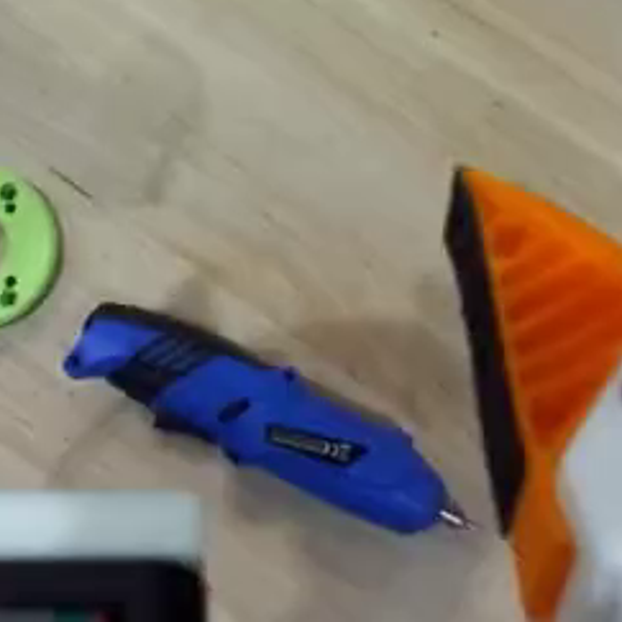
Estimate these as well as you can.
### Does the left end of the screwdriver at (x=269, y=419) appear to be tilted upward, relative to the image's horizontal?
yes

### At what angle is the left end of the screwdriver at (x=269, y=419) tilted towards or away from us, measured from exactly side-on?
3 deg towards

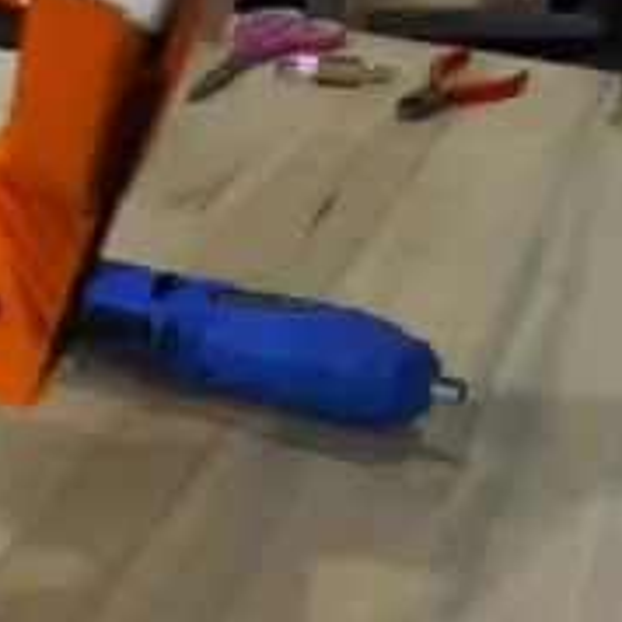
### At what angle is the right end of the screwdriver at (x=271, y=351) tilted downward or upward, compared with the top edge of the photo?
15 deg down

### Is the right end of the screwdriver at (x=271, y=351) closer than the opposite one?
yes

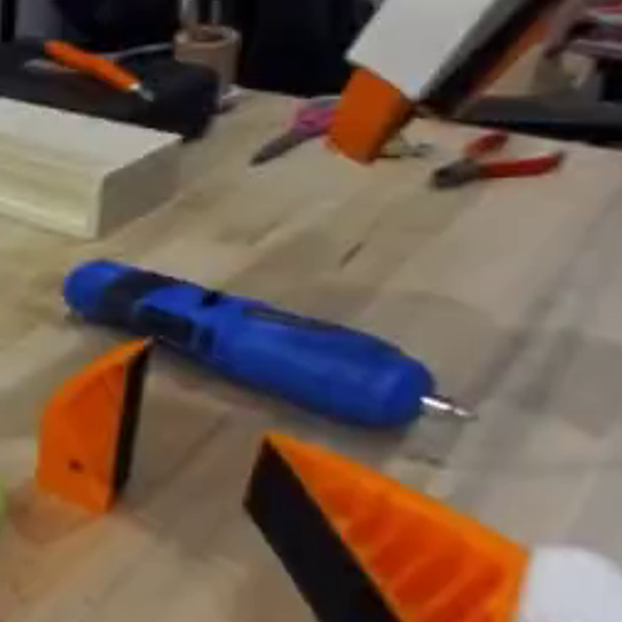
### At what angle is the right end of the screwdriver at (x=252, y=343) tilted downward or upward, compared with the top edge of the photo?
20 deg down

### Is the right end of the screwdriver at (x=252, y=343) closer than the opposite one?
yes

